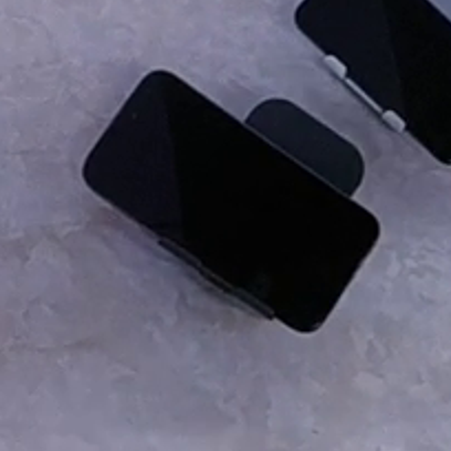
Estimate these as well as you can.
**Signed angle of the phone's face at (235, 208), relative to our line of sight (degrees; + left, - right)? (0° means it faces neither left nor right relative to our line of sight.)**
0

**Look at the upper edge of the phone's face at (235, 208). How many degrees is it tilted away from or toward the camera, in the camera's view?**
3° away.

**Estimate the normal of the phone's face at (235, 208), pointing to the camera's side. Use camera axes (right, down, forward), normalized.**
(-0.02, -0.04, -1.00)

